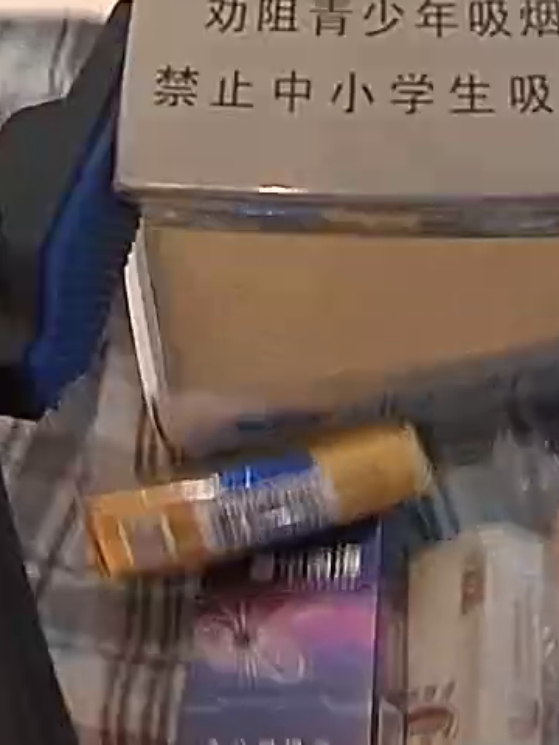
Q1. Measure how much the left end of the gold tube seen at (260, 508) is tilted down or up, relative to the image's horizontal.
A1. Down by 17°.

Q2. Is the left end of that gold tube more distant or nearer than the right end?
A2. Nearer.

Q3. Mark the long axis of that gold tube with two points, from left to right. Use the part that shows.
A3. (90, 551) and (426, 450)

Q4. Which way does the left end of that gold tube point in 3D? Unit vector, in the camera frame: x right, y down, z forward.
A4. x=-0.92, y=0.31, z=-0.23

